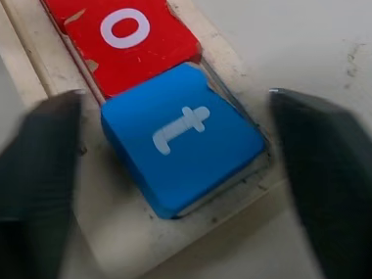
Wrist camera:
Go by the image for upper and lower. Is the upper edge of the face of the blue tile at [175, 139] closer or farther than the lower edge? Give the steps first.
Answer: Normal (right, down, forward): [0.10, -0.38, -0.92]
Result: Farther
